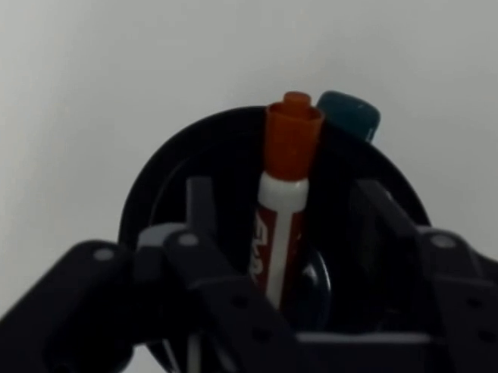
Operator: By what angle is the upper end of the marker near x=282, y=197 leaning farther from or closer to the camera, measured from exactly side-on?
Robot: 26° closer to the camera
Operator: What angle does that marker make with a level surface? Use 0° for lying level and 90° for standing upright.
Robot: 45°
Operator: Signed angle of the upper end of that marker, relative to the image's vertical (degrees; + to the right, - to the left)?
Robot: 10
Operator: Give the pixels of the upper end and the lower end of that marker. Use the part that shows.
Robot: x=300, y=92 and x=263, y=305
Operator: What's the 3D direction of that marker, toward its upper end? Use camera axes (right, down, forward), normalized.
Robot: [0.13, -0.90, -0.41]
